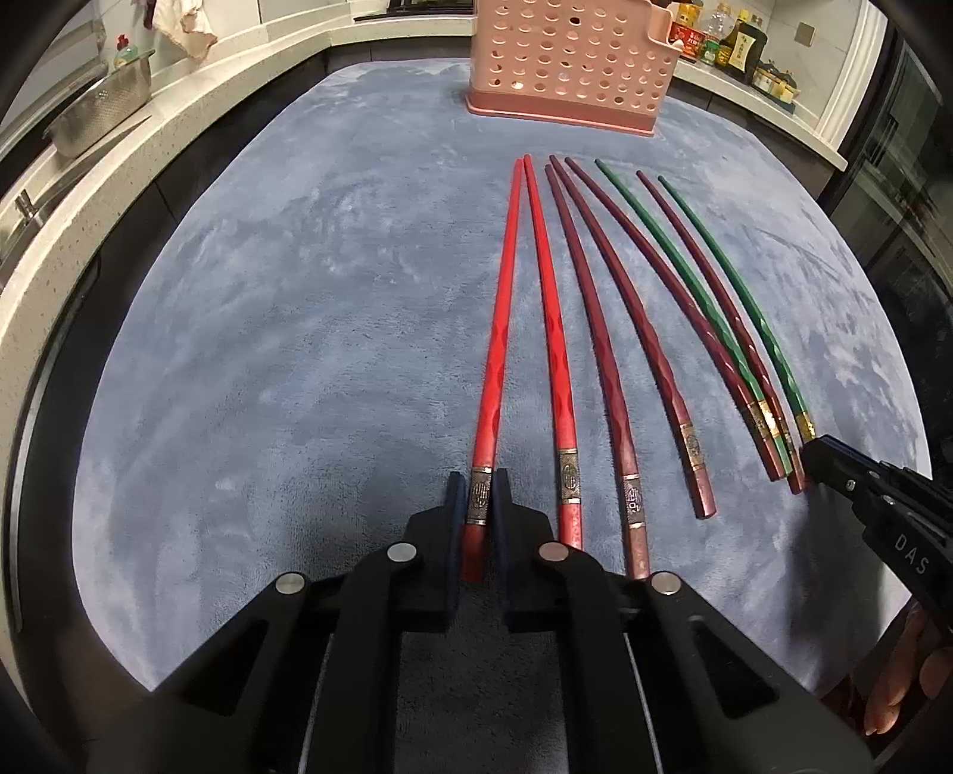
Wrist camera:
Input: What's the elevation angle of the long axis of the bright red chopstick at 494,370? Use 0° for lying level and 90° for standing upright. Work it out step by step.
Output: Ends: upper 519,158; lower 467,581
Axis, lower to upper (right, down, forward): (0.13, -0.89, 0.43)
Up: (0.05, -0.43, -0.90)
Result: 0°
